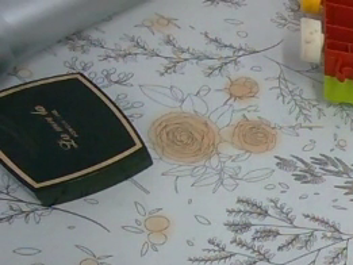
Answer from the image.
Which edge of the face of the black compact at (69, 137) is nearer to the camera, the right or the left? the right edge
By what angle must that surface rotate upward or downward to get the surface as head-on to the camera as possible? turn it 35° downward
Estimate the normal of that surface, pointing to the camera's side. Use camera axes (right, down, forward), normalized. [-0.11, -0.57, -0.81]
